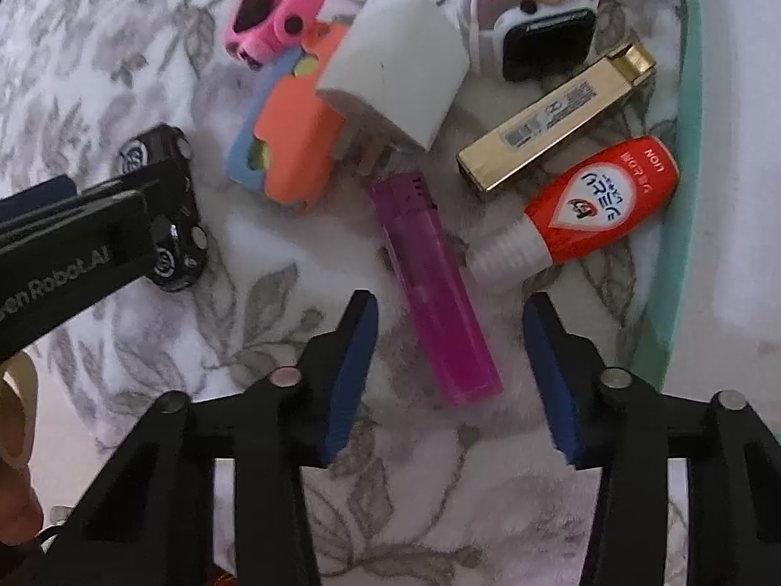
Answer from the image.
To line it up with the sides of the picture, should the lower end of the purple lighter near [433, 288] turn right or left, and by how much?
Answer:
Turn it left by 20°
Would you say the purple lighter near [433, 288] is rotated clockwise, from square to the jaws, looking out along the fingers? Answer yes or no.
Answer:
No
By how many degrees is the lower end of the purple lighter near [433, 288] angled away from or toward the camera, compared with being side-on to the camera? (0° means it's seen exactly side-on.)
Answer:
Toward the camera by 2°
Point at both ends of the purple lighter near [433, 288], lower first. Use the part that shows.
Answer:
[476, 403] and [393, 172]
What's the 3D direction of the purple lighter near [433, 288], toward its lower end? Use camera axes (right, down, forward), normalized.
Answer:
(0.32, 0.95, -0.05)
